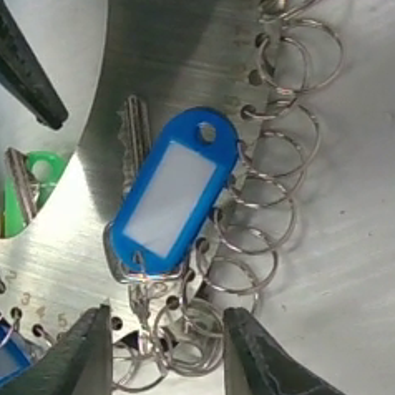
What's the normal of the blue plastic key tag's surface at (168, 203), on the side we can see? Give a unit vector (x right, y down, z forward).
[-0.26, 0.02, -0.97]
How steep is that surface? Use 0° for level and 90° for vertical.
6 deg.
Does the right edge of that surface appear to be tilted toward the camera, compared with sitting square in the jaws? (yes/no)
Yes.
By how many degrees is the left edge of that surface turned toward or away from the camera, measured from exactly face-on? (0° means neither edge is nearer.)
18 deg away from the camera.
